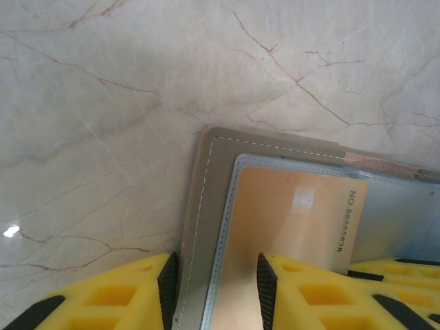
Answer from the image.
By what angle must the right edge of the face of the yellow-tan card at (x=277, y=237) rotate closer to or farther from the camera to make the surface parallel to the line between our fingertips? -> turn it closer to the camera by 13°
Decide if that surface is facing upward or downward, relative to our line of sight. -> down
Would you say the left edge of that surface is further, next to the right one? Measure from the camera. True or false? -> false
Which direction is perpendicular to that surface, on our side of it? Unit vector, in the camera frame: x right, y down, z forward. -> [0.23, 0.19, -0.95]
